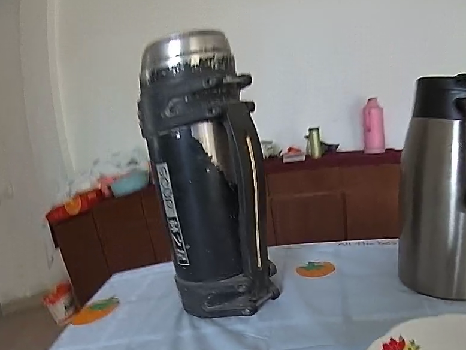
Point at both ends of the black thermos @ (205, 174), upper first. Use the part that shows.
(183, 32) and (238, 319)

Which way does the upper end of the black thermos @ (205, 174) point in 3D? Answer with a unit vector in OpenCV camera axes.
(-0.19, -0.98, -0.10)

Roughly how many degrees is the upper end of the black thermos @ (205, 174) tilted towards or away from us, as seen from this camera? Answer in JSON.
{"direction": "towards", "degrees": 5}

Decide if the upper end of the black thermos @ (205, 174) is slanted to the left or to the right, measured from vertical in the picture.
Left

